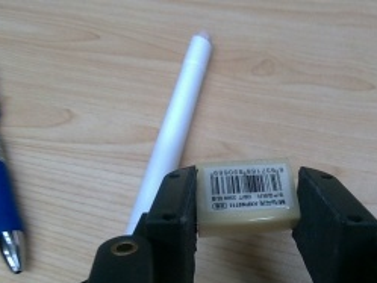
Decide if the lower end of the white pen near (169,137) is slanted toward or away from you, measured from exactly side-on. Toward me.
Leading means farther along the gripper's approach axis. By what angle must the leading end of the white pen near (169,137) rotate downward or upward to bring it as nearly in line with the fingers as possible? Turn it 41° downward.
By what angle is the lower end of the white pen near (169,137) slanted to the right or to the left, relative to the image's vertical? 20° to the left.
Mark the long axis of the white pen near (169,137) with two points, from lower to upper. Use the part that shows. (134,236) and (207,35)
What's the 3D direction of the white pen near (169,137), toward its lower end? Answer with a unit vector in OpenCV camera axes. (-0.25, 0.77, -0.58)
